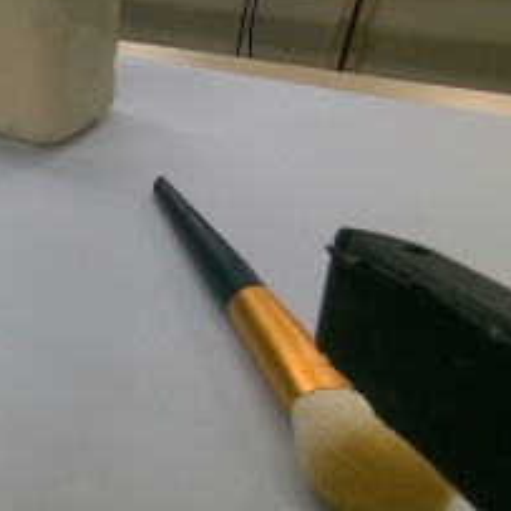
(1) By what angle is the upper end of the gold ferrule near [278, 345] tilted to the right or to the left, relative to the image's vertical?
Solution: 38° left
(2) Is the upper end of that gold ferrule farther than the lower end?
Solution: Yes
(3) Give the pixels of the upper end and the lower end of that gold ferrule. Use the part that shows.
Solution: [239, 294] and [322, 401]
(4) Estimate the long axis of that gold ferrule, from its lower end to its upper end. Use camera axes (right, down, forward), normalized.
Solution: [-0.46, -0.56, 0.68]
